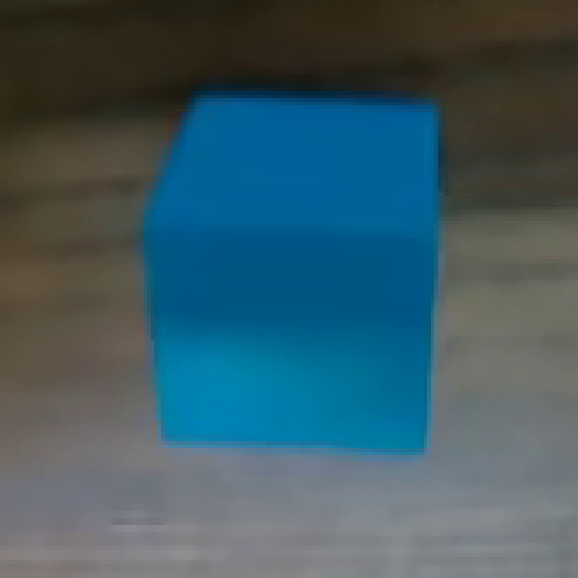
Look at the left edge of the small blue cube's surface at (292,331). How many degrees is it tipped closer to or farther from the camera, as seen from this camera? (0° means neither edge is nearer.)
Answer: Farther from the camera by 7°
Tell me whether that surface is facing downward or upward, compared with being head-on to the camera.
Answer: Downward
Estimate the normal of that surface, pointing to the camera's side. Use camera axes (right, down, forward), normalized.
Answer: x=-0.11, y=0.53, z=-0.84
